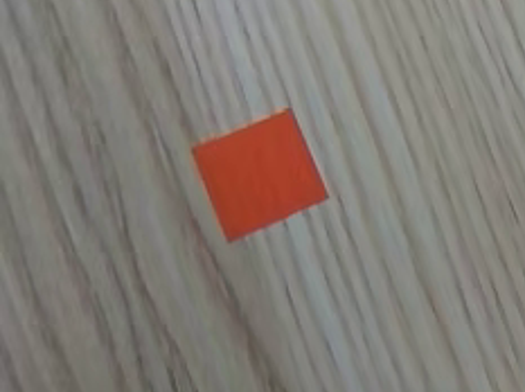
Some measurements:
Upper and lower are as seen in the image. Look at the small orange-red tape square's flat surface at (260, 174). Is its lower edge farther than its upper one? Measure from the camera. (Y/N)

N

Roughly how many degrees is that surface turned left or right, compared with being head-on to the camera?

23 degrees left

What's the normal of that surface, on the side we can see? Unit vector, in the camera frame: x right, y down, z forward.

[-0.35, -0.45, -0.82]

